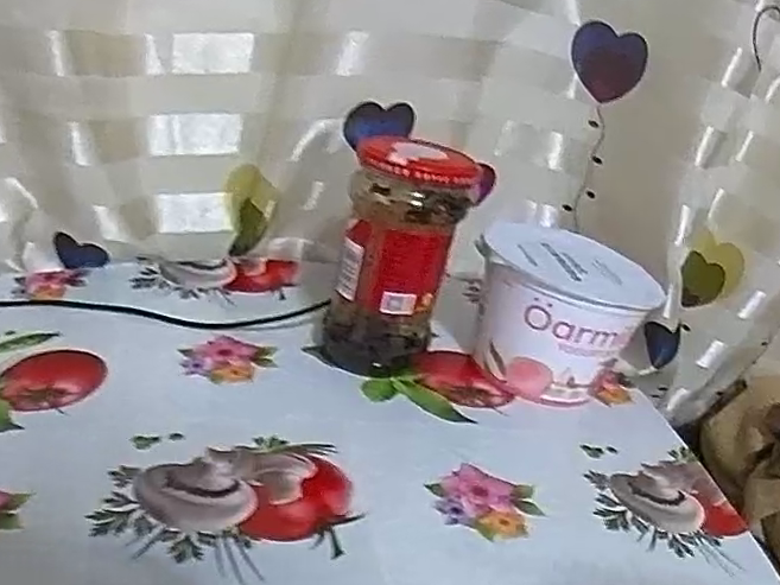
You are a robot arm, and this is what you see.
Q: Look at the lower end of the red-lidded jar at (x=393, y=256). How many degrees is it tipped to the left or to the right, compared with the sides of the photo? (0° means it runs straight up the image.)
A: 14 degrees left.
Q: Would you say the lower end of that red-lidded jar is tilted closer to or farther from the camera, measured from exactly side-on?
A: Farther.
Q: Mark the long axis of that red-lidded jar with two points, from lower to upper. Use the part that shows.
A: (x=366, y=374) and (x=423, y=140)
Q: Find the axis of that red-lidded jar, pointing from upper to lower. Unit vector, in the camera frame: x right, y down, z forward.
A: (-0.19, 0.89, 0.40)
